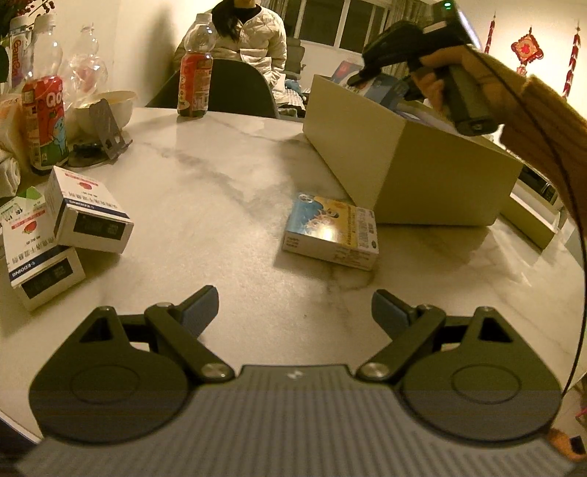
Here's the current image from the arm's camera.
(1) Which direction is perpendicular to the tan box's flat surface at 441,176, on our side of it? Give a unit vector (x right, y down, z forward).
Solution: [0.20, 0.66, -0.73]
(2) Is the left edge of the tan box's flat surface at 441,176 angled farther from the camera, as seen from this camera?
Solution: no
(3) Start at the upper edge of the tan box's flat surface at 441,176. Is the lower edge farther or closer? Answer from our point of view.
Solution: farther
